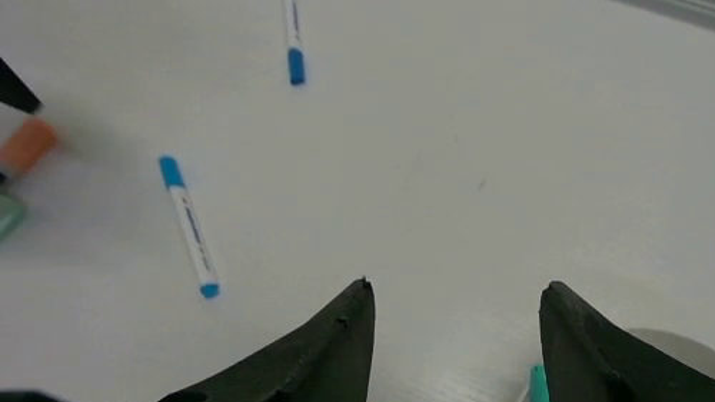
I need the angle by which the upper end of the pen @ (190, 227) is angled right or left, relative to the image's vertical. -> 19° left
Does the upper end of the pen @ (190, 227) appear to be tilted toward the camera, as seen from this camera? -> nope
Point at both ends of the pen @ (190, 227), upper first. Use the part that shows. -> (165, 155) and (214, 296)
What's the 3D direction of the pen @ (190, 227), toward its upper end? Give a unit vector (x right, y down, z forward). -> [-0.38, -0.81, 0.44]
